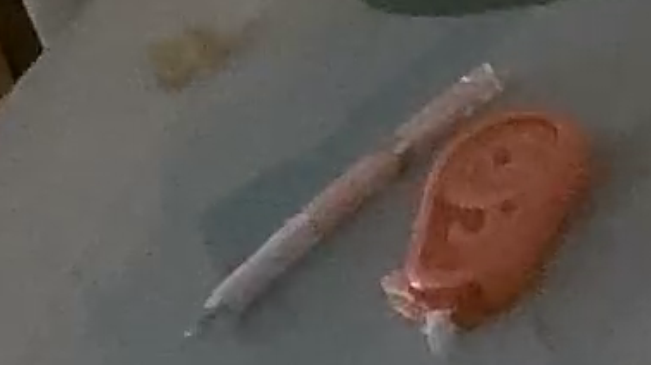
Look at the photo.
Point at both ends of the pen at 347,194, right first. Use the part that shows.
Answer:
499,73 and 204,325
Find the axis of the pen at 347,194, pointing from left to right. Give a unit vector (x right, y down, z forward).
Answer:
[0.76, -0.59, 0.28]
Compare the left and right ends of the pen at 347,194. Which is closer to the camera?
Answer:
the left end
